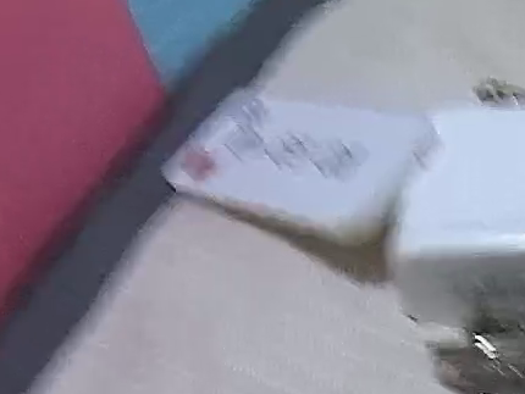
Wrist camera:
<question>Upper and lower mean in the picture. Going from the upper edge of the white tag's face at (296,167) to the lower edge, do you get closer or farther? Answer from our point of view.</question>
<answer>closer</answer>
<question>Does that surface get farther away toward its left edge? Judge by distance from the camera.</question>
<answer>yep</answer>
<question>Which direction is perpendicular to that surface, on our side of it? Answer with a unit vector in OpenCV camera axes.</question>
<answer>(-0.51, -0.65, -0.56)</answer>
